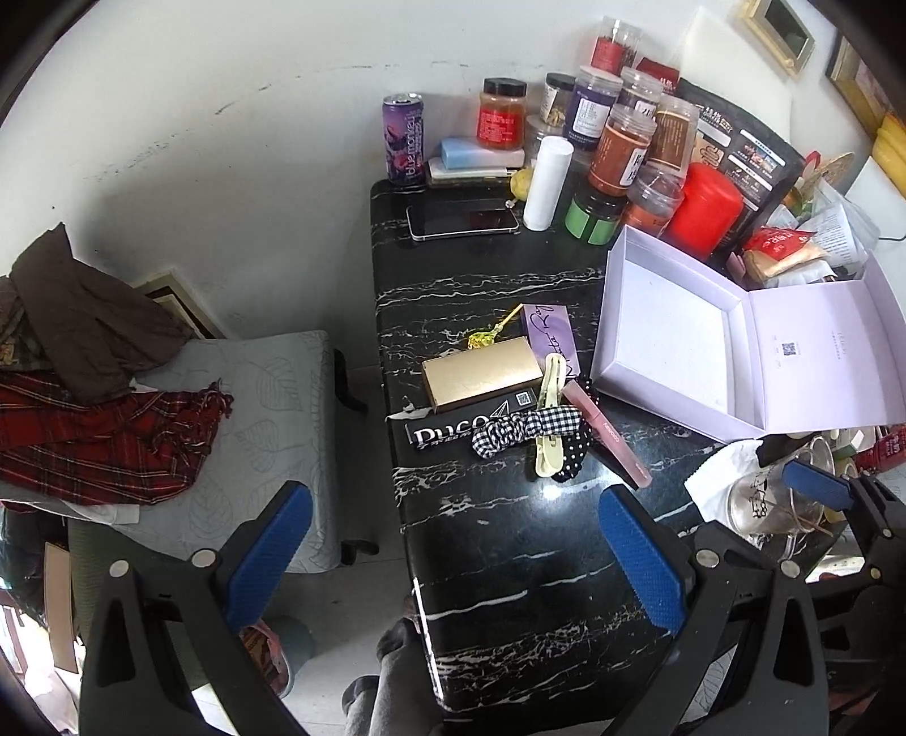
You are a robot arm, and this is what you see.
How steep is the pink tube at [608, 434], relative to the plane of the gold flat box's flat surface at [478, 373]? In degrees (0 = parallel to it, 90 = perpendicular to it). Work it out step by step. Ends: upper [566, 383]; lower [647, 486]
Axis, lower to upper (right, down, forward): [-0.66, -0.75, 0.10]
Other normal: [0.06, -0.44, -0.90]
Result: 12°
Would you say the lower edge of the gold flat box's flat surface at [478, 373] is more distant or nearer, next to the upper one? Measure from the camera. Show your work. Normal (right, down, forward): [0.06, -0.44, -0.90]
Result: nearer
